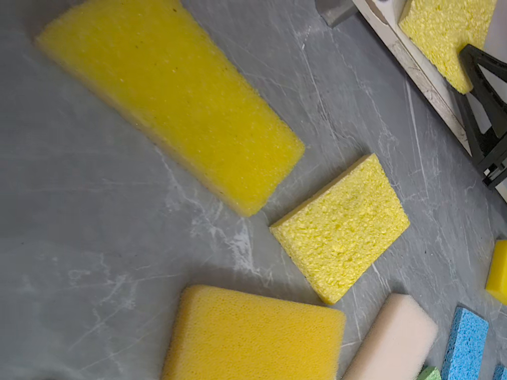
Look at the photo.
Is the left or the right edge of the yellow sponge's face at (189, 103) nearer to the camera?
The left edge
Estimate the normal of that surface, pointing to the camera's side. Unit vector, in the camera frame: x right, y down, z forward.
[0.40, -0.11, -0.91]
